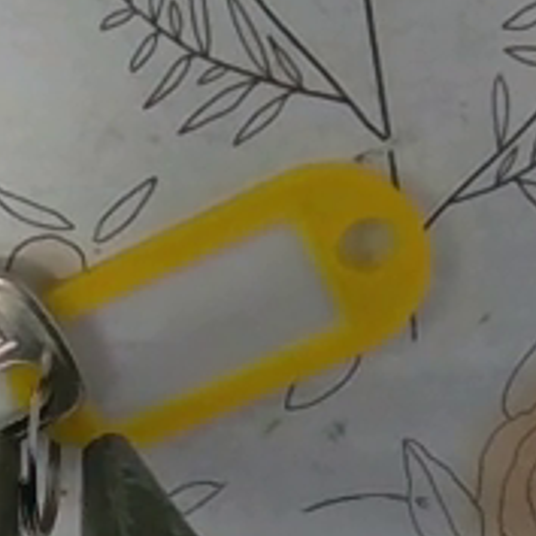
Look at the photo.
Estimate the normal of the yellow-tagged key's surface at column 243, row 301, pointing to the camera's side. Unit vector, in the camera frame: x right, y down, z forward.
[0.10, 0.45, -0.89]
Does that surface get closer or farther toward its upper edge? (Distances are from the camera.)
closer
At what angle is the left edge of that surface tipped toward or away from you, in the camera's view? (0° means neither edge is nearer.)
toward by 5°
